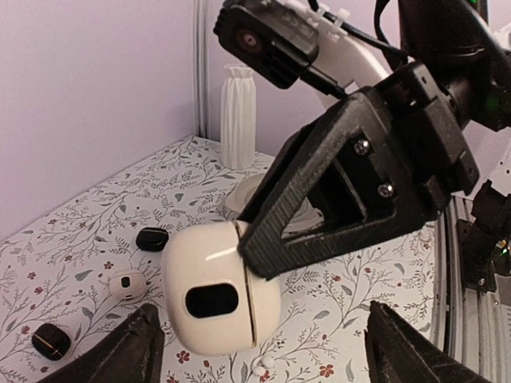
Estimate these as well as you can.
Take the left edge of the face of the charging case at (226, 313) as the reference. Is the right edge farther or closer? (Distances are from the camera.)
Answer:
Farther
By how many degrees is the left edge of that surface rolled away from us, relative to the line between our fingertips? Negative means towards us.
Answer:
-15
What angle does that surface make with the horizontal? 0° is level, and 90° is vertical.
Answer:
56 degrees
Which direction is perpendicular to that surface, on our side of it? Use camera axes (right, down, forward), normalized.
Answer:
(0.23, -0.03, -0.97)
